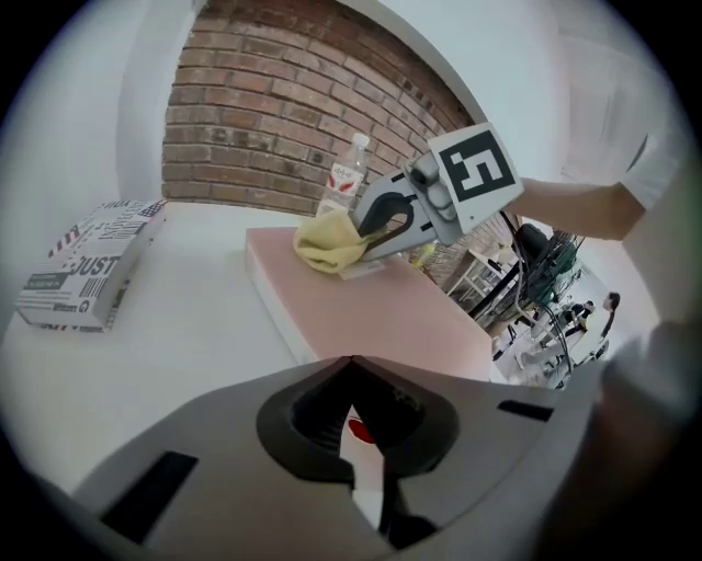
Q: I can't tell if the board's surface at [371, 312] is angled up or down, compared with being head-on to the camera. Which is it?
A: up
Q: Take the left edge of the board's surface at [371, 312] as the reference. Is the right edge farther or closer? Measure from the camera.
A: farther
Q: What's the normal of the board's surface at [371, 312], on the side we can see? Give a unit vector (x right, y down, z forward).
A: (0.37, -0.71, -0.61)
